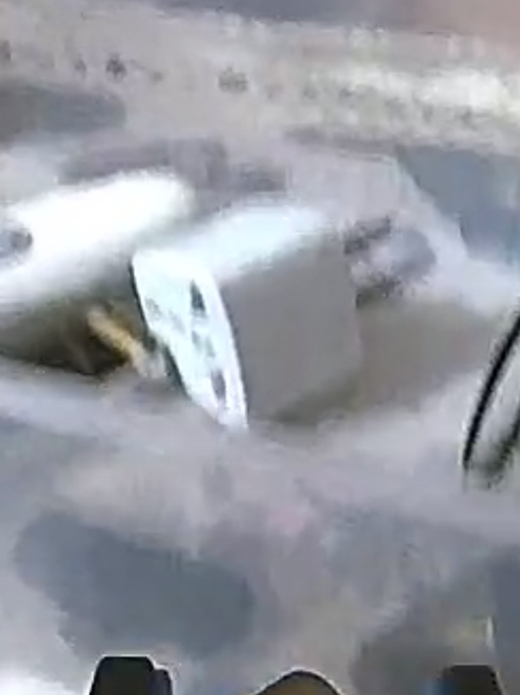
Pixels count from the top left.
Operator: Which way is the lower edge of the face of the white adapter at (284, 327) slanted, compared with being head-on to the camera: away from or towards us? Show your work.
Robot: Normal (right, down, forward): (0.54, 0.33, -0.77)
Result: Away from us
